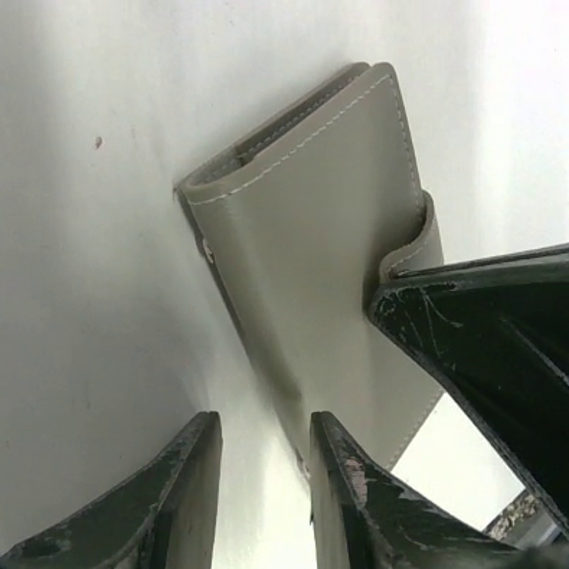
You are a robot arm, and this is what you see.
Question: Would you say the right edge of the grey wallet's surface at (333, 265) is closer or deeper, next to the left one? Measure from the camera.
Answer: Deeper.

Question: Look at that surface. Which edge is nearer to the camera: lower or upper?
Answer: The upper edge.

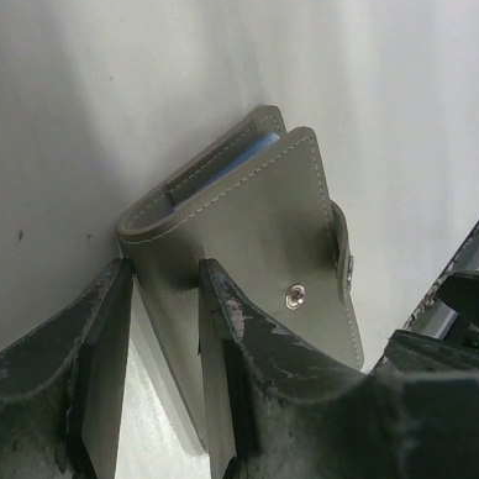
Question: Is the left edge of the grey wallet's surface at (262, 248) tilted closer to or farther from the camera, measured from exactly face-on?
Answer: Closer to the camera.

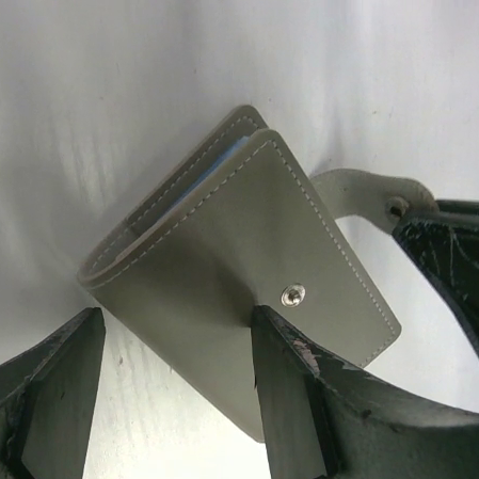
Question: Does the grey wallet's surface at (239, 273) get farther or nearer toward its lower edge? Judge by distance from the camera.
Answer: Farther.

